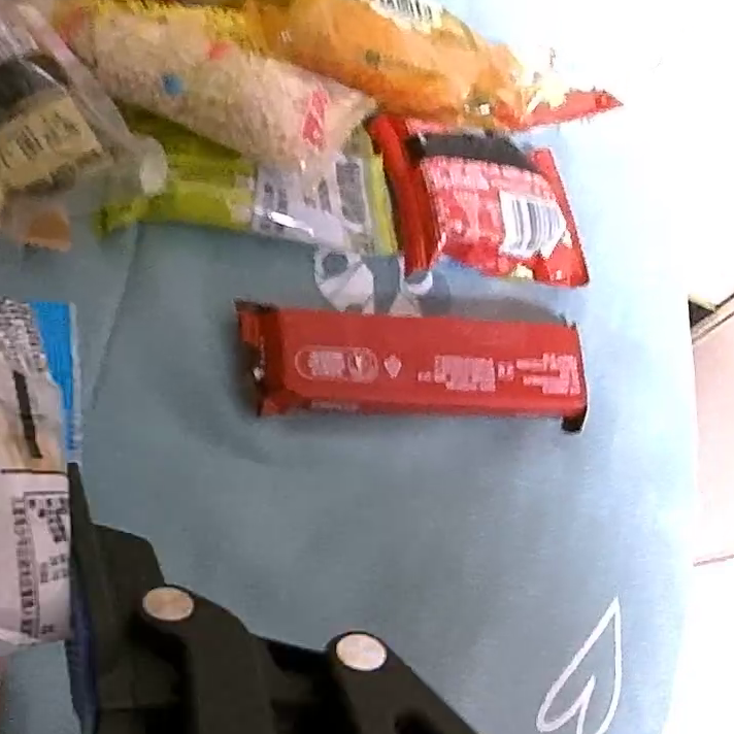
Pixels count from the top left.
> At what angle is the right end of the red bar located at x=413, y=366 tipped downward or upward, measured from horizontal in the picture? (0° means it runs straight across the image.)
Down by 3 degrees.
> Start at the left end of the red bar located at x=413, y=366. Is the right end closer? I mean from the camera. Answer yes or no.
No.
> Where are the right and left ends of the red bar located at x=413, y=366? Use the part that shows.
x=589, y=374 and x=232, y=356
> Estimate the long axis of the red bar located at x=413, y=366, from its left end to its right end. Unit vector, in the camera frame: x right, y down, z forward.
(0.96, 0.06, 0.29)
